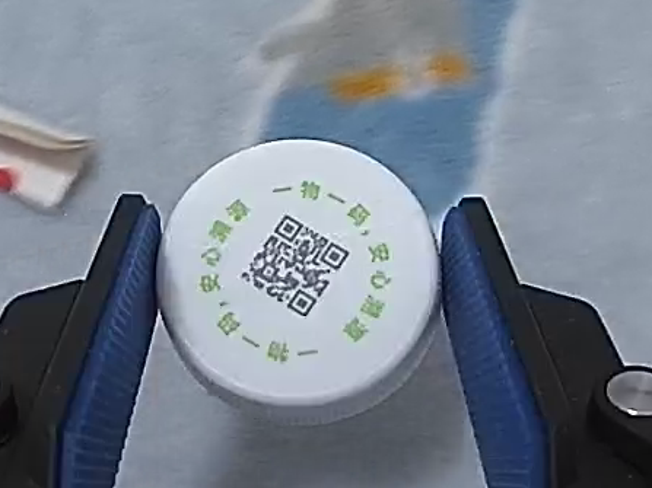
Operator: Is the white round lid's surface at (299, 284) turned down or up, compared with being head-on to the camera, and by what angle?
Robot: Up by 17°
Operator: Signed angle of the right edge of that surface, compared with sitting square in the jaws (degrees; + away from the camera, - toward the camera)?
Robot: -6
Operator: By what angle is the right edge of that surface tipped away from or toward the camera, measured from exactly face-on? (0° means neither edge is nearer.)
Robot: Toward the camera by 7°
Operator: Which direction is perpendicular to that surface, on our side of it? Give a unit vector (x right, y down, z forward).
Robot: [-0.08, -0.33, -0.94]
